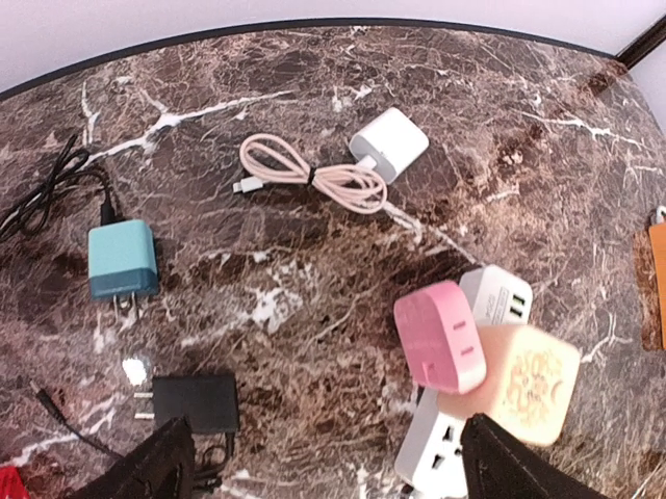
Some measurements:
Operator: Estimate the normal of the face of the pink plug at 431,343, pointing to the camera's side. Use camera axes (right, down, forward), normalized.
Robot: x=-0.95, y=0.23, z=-0.21
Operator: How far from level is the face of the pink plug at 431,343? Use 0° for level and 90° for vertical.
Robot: 87 degrees
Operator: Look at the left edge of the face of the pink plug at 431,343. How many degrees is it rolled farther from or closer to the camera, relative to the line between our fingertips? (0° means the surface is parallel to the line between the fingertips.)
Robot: 73 degrees farther from the camera
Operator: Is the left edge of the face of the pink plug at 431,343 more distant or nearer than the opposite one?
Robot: more distant
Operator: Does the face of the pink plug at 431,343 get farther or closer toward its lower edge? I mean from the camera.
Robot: farther
